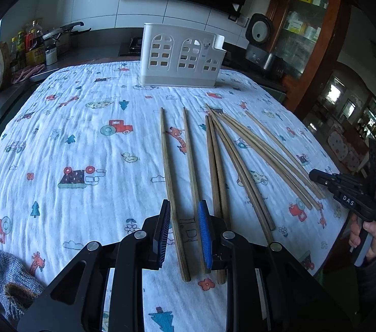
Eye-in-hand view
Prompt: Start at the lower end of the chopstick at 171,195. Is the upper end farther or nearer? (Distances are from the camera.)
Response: Farther.

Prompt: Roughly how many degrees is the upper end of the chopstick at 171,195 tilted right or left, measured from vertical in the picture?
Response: 8° left.

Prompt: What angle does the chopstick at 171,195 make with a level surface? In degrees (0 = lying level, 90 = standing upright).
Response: 1°.

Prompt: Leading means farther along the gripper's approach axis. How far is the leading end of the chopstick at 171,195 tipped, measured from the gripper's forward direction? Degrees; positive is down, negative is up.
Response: -37

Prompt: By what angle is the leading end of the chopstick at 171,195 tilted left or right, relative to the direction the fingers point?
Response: 12° left.

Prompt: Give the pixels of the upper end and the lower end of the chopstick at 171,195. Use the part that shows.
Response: 160,107 and 185,281

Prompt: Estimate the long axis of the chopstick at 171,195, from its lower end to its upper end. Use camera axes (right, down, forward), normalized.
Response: (-0.18, -0.79, 0.59)

